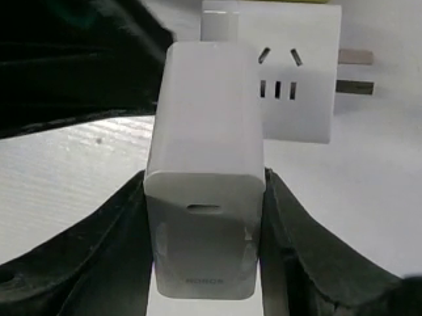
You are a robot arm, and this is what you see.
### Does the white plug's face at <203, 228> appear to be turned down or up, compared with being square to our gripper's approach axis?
Up

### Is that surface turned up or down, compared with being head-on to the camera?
Down

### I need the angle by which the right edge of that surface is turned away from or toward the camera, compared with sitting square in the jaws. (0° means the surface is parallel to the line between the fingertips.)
Away from the camera by 1 deg

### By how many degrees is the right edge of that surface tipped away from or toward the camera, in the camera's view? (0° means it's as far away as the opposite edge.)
Toward the camera by 2 deg

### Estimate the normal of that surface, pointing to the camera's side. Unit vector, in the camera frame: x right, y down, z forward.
[-0.01, 0.67, -0.74]

